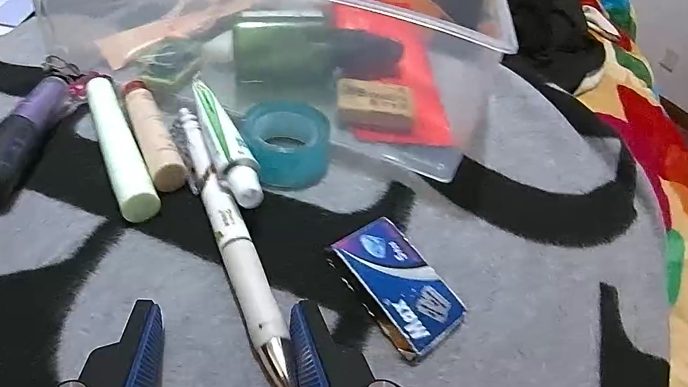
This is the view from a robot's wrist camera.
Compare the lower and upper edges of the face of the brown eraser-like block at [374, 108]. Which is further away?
Lower.

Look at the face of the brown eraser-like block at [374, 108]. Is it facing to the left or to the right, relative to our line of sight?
Left.

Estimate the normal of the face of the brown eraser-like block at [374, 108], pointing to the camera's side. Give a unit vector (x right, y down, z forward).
[-0.32, 0.66, -0.68]

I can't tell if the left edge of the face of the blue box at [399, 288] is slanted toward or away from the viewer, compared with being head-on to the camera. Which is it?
Toward.

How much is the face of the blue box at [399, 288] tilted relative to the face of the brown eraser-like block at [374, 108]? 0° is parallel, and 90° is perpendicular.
89 degrees.

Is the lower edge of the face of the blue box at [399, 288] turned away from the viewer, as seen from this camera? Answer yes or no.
No.

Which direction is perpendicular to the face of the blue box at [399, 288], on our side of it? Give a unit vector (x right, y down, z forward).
[0.22, -0.66, -0.72]

